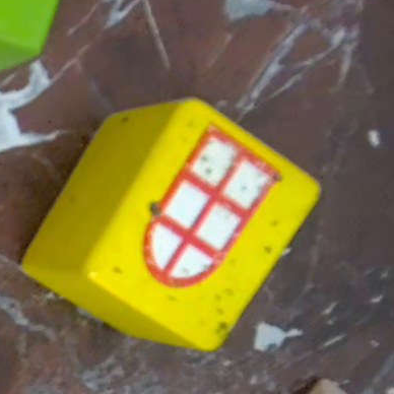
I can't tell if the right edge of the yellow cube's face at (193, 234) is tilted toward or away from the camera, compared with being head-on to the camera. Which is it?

away from the camera

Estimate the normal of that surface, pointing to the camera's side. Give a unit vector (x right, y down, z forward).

[0.65, 0.04, -0.76]

